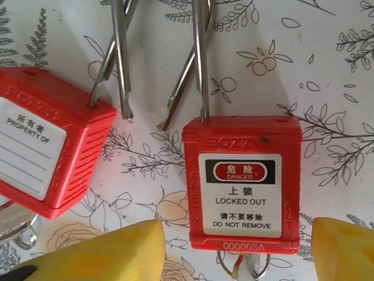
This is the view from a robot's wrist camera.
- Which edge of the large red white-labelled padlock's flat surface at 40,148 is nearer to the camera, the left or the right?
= Right
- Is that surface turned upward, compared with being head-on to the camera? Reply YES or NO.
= NO
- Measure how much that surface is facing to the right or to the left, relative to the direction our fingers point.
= Left by 7 degrees
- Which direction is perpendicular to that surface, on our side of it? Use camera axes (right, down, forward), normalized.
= [-0.27, 0.27, -0.92]
